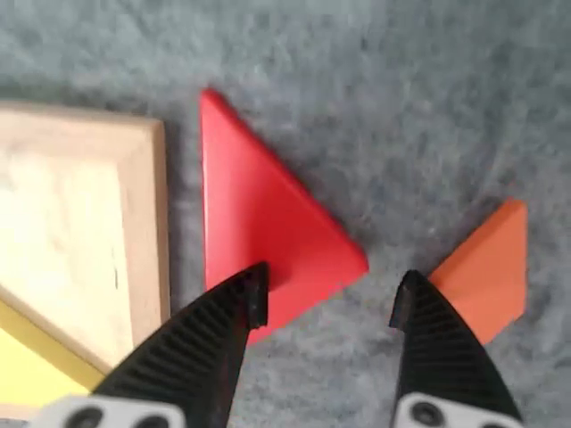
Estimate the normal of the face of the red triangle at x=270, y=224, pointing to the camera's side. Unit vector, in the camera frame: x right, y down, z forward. x=-0.06, y=0.51, z=-0.86
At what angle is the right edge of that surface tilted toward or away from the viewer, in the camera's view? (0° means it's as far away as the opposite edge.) 6 deg toward
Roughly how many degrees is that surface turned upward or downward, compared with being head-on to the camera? 32 deg down
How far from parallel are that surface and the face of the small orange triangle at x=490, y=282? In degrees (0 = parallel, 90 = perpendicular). 4 deg
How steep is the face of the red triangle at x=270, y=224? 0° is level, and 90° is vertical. 2 deg
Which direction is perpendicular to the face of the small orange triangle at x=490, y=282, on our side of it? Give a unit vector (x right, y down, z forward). x=0.01, y=0.49, z=-0.87
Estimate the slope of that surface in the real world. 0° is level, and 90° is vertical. 3 deg
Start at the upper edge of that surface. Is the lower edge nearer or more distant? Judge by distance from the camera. More distant
